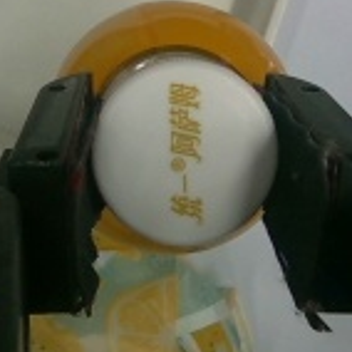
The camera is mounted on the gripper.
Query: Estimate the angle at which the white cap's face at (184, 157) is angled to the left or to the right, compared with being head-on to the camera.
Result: right by 4 degrees
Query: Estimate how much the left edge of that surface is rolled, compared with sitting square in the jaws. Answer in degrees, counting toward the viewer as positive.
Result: -2
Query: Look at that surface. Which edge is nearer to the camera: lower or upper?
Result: upper
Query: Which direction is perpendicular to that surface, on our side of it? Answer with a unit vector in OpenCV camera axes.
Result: (0.05, 0.18, -0.98)
